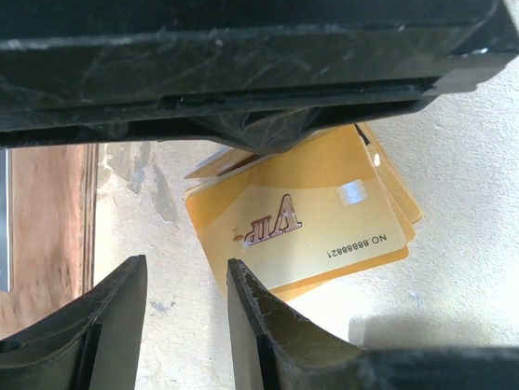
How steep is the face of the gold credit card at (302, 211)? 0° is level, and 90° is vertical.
0°
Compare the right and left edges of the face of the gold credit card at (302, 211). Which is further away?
left
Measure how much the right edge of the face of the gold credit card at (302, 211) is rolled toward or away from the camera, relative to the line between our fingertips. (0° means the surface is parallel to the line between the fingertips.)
26° toward
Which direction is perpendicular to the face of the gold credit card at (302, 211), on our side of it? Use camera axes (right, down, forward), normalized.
(-0.30, 0.11, -0.95)
